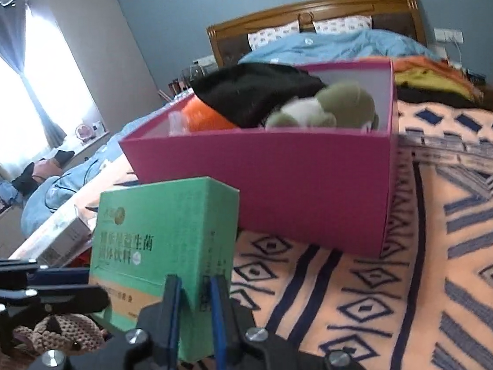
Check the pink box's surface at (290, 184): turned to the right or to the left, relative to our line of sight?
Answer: Left.
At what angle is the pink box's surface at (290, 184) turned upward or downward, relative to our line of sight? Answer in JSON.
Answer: {"direction": "down", "degrees": 37}
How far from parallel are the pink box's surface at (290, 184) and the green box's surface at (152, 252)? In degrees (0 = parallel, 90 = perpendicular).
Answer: 52 deg.
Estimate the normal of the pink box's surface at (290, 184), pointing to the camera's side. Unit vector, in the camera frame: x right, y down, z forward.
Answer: x=-0.49, y=0.57, z=-0.66
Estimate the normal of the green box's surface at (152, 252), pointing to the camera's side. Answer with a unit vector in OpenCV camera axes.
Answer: x=-0.49, y=-0.29, z=-0.82
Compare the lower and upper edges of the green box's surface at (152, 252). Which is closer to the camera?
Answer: Lower.
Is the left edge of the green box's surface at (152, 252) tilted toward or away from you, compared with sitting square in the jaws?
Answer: Away.
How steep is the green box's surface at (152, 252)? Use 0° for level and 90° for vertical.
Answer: 37 deg.
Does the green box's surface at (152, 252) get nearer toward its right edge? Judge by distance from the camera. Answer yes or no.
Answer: Yes.
